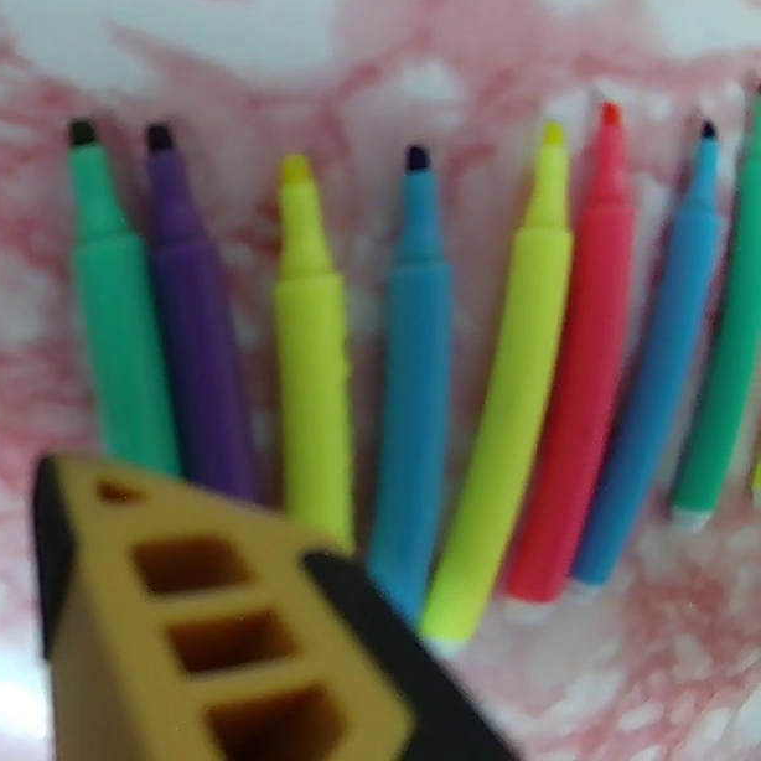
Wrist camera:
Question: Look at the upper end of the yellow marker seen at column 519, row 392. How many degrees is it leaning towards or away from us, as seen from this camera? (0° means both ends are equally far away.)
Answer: Away by 1°

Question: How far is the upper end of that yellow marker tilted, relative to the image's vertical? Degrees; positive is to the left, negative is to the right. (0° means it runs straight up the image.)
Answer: -12

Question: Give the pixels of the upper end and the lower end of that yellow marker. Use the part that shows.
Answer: column 552, row 123 and column 439, row 648

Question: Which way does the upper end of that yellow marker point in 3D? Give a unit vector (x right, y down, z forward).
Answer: (0.18, -0.98, 0.01)

